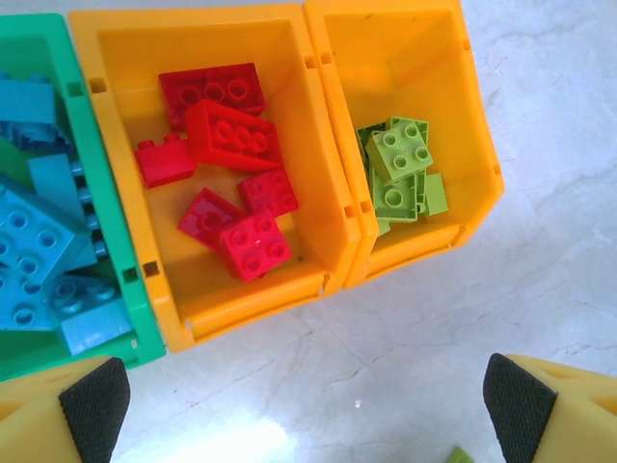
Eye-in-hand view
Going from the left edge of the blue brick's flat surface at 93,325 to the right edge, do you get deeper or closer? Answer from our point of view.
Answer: Deeper
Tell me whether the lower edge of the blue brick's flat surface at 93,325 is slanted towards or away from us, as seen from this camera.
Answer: Away from us
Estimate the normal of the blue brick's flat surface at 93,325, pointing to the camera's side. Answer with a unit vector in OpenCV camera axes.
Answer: x=0.67, y=0.08, z=-0.73
